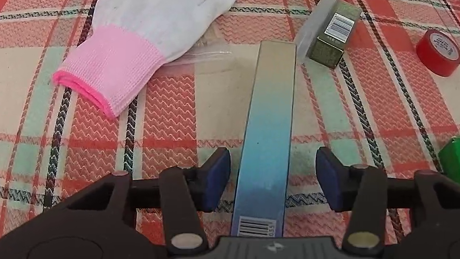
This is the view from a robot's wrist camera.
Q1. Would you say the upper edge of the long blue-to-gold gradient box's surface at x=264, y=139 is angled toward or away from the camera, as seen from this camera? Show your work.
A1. Normal (right, down, forward): (-0.05, -0.46, -0.89)
Result: Away.

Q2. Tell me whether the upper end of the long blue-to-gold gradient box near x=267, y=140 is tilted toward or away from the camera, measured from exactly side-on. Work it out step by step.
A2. Ends: upper x=275, y=41; lower x=260, y=238
Axis, lower to upper (right, down, forward): (0.13, -0.88, 0.45)
Result: Away.

